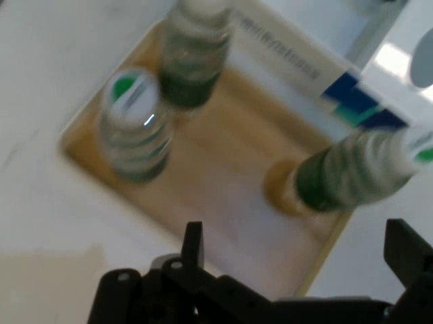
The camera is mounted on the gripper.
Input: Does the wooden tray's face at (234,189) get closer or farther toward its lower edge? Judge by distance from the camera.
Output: Closer.
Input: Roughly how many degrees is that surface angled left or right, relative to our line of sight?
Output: 12° right.
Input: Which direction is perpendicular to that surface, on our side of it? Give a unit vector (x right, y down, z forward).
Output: x=0.16, y=-0.23, z=-0.96
